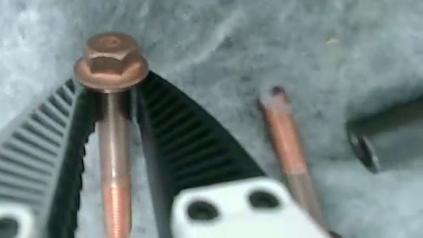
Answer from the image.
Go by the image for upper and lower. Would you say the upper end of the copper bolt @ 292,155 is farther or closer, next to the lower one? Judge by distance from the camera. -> Closer
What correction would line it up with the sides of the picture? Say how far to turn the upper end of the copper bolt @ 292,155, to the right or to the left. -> Turn it right by 18°
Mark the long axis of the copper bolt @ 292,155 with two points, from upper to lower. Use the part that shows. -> 270,88 and 315,230
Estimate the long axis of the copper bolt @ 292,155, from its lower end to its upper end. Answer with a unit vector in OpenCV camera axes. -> x=-0.29, y=-0.87, z=-0.39
